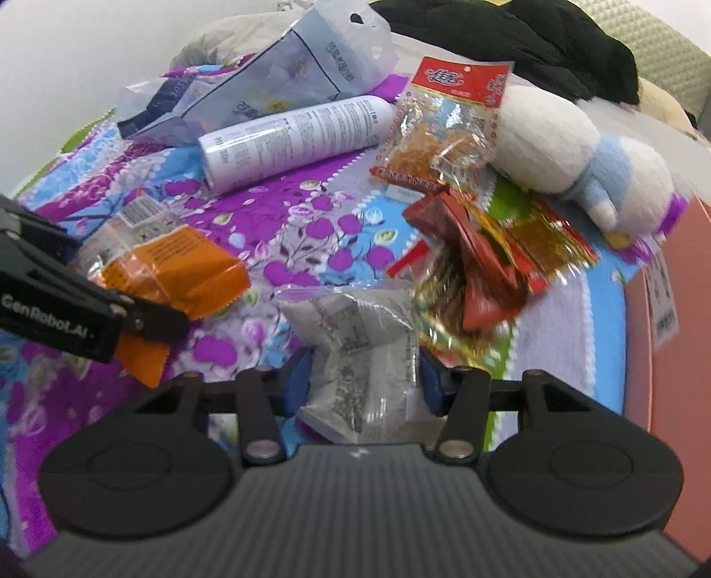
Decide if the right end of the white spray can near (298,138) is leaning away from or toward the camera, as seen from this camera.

away

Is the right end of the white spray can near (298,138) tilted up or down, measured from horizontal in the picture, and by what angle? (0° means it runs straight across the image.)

up by 16°

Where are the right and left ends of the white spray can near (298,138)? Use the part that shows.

(396,114) and (203,171)

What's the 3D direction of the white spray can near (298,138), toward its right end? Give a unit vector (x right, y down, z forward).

(0.81, -0.44, 0.38)

